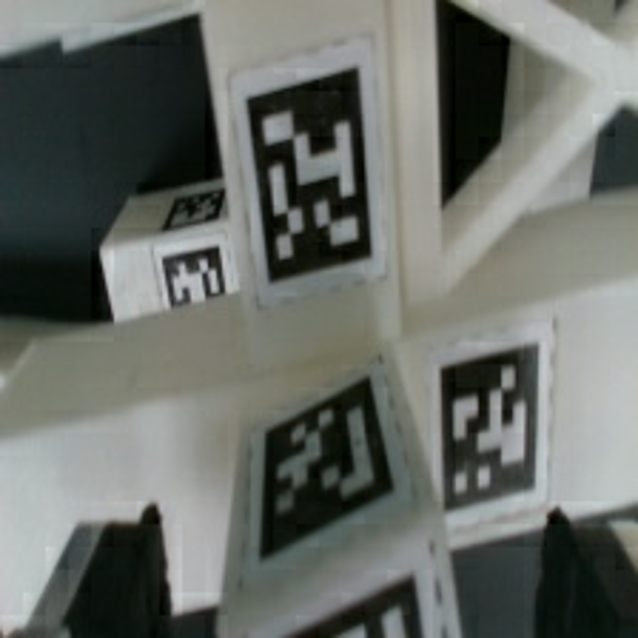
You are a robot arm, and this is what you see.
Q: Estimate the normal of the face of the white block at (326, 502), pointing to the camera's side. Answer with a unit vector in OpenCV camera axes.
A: [-0.29, -0.88, -0.37]
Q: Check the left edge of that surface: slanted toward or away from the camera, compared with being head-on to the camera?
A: away
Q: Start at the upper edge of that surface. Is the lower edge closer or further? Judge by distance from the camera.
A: closer
